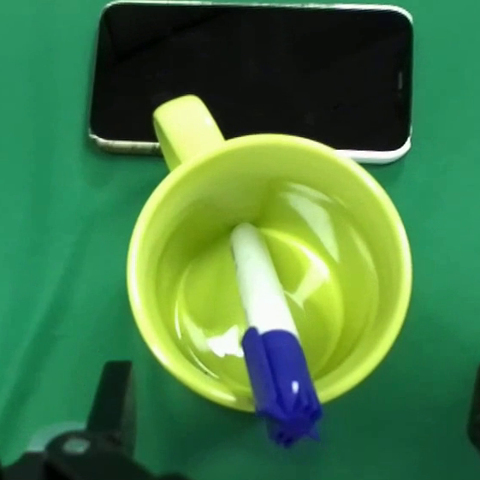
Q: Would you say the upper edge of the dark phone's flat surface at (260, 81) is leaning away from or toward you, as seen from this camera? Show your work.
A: Normal (right, down, forward): [0.01, -0.27, -0.96]
Result: Away
